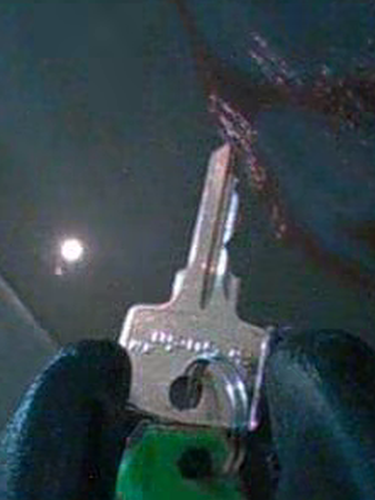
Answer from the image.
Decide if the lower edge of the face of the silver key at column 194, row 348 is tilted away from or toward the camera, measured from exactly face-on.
Toward.

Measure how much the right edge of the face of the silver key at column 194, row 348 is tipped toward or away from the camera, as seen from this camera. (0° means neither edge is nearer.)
5° away.

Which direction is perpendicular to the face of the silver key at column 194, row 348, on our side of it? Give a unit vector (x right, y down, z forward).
x=0.07, y=-0.41, z=-0.91

